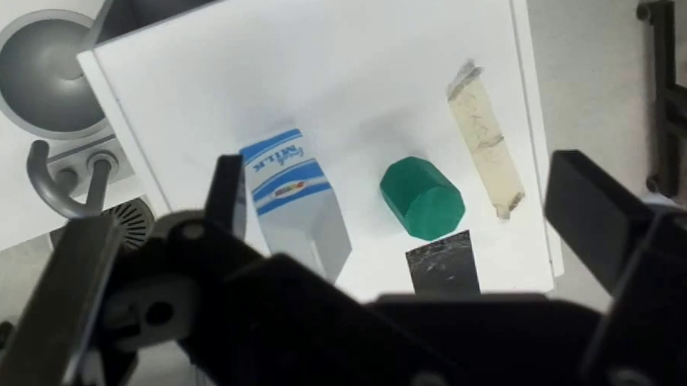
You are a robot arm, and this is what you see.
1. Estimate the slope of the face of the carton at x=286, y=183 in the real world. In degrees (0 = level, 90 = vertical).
89 degrees
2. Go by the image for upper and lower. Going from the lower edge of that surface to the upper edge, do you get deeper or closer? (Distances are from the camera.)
deeper
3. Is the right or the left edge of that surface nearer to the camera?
the right edge
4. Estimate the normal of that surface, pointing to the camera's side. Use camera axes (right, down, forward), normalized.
x=-0.22, y=-0.80, z=-0.55
